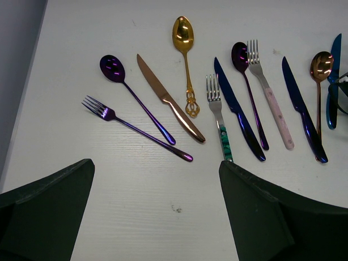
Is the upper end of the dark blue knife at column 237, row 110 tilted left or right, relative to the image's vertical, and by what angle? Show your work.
Ends: upper column 212, row 59; lower column 261, row 161
Result: left by 26 degrees
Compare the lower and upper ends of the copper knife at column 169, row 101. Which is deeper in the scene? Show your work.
Ends: lower column 202, row 143; upper column 134, row 56
Axis, upper to lower (right, down, forward): (0.58, 0.77, -0.27)
Result: upper
